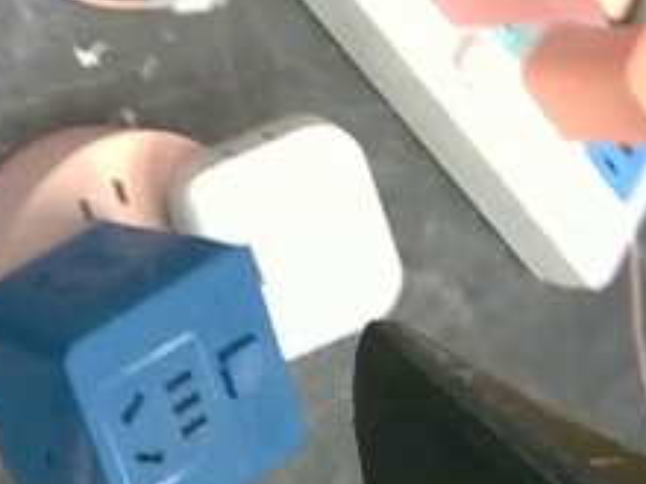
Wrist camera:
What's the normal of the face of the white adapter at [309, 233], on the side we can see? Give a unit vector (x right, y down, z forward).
[0.39, 0.23, -0.89]

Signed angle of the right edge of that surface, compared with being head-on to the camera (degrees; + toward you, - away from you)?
-23

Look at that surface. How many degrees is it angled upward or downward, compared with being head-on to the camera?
14° down

